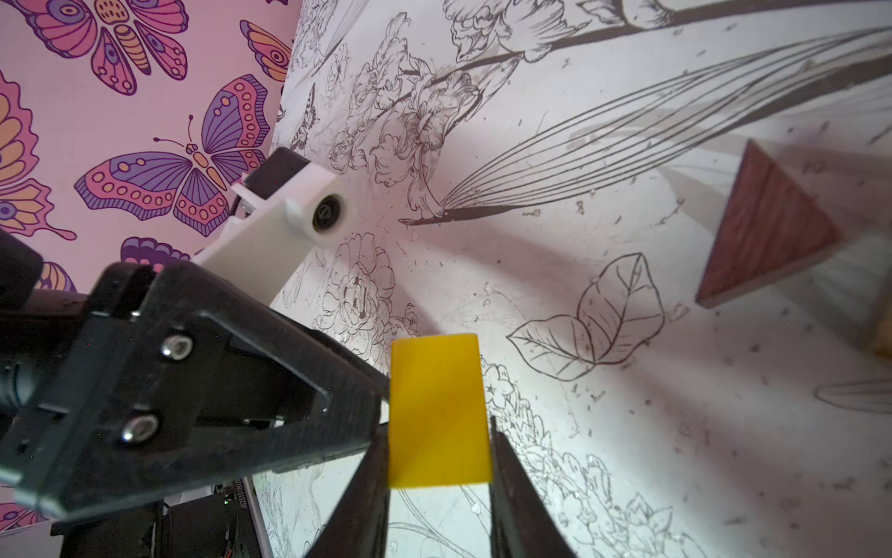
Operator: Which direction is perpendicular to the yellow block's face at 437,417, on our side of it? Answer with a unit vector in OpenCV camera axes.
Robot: (-0.08, -0.53, -0.85)
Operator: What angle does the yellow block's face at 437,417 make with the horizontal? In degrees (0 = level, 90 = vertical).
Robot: 44°
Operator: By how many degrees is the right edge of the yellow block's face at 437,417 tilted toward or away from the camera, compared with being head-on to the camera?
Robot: toward by 6°
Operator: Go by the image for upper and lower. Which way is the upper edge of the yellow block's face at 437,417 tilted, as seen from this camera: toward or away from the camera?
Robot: away
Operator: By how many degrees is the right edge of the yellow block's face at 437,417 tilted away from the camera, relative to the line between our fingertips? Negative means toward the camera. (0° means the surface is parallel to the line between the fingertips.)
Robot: -6
